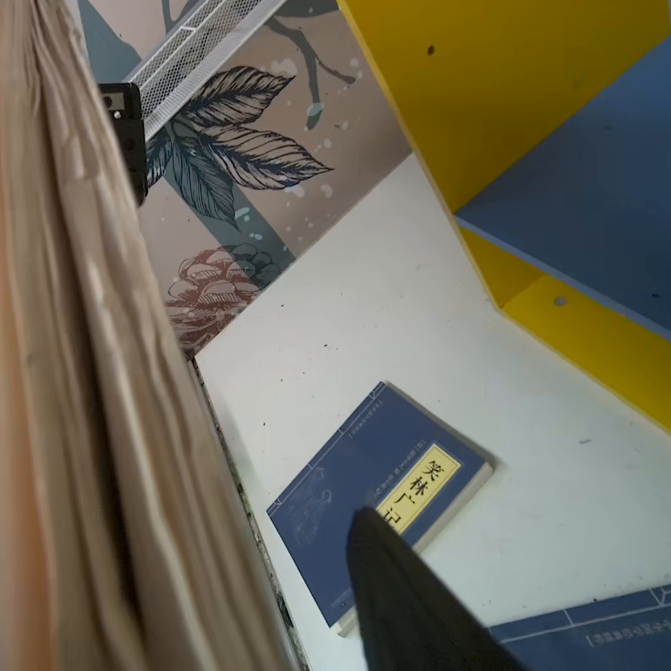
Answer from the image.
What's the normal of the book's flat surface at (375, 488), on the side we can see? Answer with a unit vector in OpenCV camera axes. (-0.48, -0.58, -0.66)
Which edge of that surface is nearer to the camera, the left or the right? Right.
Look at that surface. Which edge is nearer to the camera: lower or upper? Lower.
